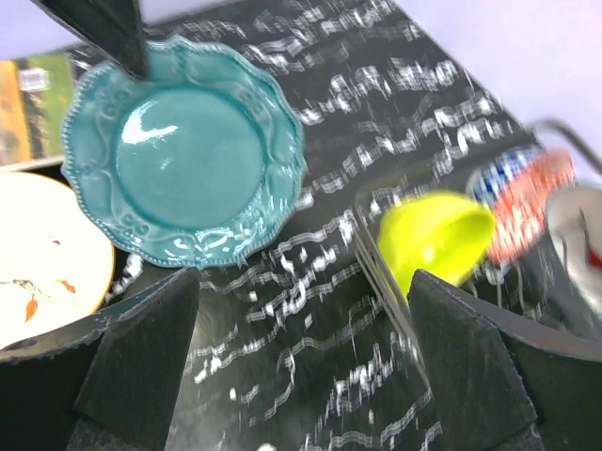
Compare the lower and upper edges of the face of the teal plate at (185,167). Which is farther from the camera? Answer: Lower.
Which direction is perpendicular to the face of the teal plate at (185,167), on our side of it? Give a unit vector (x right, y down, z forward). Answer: [0.20, 0.41, -0.89]
